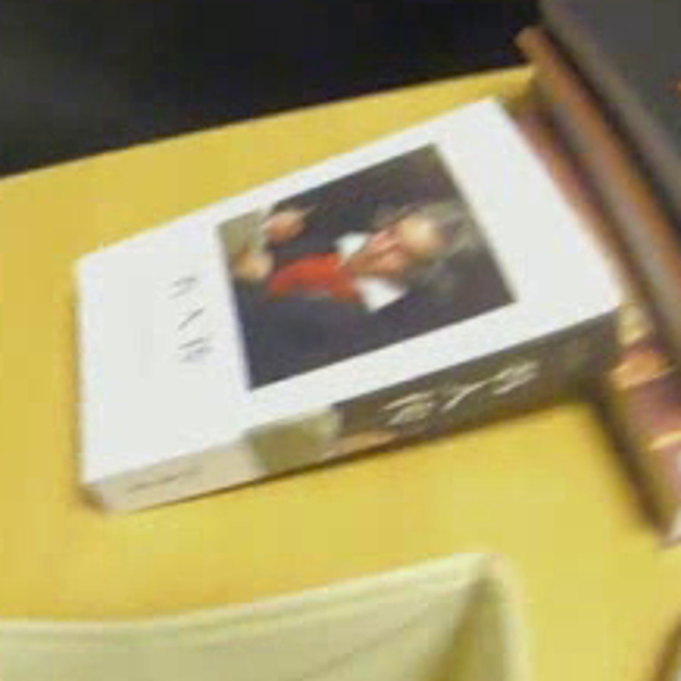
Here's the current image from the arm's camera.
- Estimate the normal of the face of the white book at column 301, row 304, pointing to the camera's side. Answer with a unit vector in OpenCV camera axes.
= x=-0.30, y=-0.62, z=-0.72
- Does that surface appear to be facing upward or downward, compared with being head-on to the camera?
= Up
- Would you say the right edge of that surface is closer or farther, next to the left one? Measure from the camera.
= Closer
